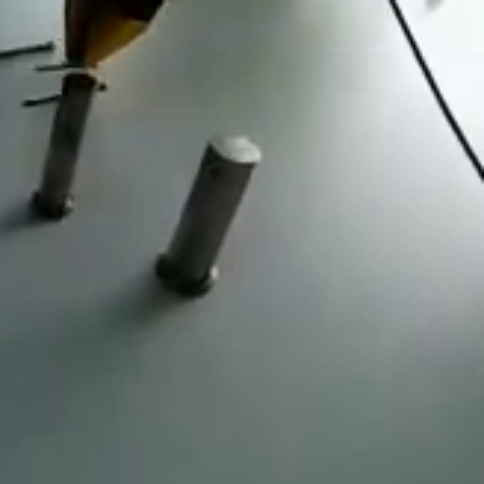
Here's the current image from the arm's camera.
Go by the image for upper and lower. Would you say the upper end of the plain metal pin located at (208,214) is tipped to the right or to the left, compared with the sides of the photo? Right.
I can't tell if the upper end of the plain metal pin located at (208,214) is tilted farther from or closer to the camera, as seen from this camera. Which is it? Closer.
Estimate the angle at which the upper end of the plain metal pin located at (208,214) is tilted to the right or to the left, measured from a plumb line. 0°.
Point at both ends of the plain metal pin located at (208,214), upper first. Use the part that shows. (239,137) and (176,291)
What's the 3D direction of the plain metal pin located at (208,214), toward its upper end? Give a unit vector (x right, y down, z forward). [0.33, -0.72, -0.61]
